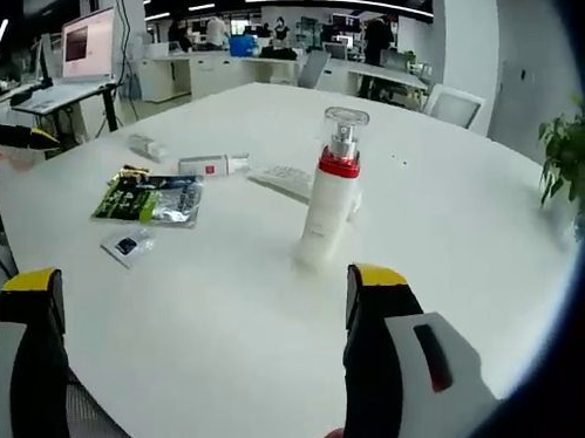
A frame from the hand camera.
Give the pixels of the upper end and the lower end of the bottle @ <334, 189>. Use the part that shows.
<347, 108> and <312, 267>
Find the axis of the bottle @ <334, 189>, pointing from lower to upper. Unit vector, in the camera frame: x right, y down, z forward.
[0.15, -0.82, -0.55]
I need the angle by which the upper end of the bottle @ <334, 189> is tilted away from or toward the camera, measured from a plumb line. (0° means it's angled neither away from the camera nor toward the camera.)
7° away from the camera
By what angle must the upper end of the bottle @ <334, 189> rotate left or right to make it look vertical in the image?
turn it 12° left
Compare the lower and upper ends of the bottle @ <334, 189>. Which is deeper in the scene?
the lower end
